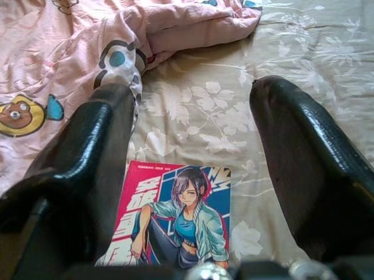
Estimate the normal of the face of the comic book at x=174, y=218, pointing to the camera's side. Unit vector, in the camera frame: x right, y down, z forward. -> (-0.03, -0.52, -0.85)
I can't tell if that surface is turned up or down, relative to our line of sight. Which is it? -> Up.
